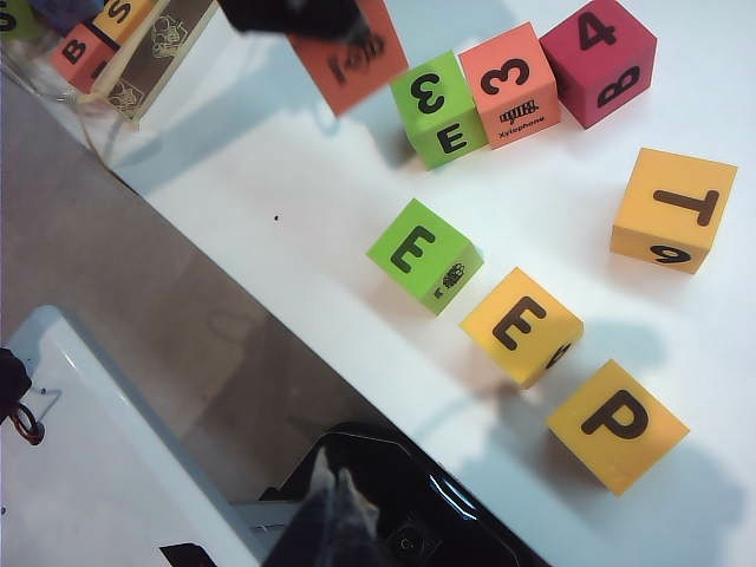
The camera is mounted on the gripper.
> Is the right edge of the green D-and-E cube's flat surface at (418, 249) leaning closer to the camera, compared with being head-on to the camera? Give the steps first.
Normal (right, down, forward): x=-0.34, y=-0.25, z=-0.91
Result: Yes.
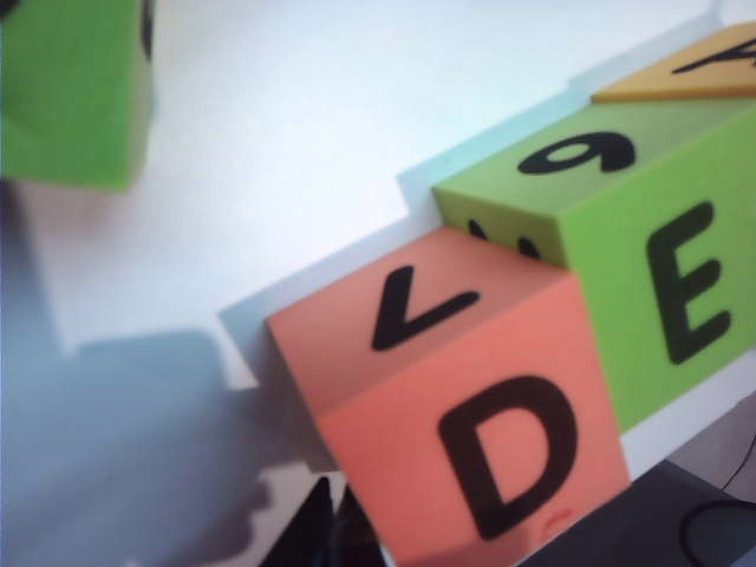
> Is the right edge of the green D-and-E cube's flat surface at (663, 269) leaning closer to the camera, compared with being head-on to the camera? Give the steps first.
Normal (right, down, forward): x=0.35, y=0.25, z=-0.90
Result: No.
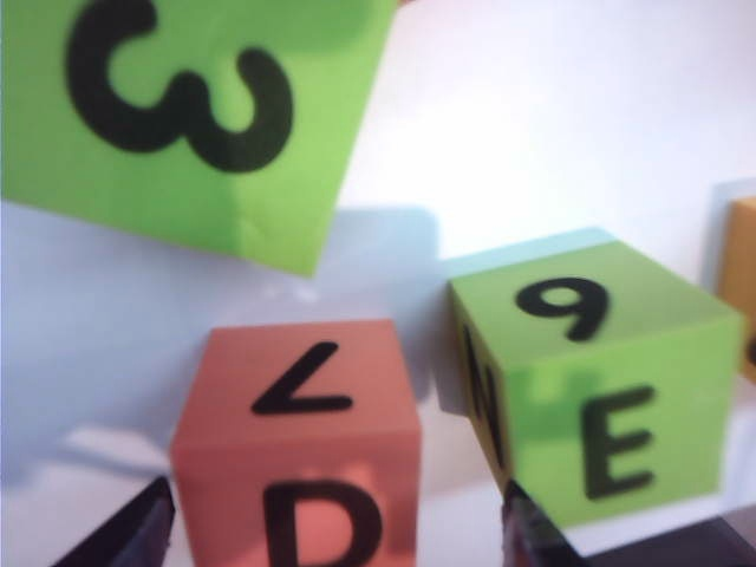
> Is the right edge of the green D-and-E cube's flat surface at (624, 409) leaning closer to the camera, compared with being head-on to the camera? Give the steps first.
Normal (right, down, forward): x=0.11, y=0.39, z=-0.91
Result: No.
